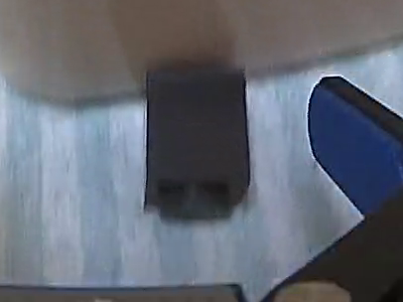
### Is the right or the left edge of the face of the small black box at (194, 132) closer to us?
Left

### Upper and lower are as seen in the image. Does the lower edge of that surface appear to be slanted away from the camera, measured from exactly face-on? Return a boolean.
False

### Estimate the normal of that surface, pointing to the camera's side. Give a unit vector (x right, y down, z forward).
[0.16, -0.34, -0.93]

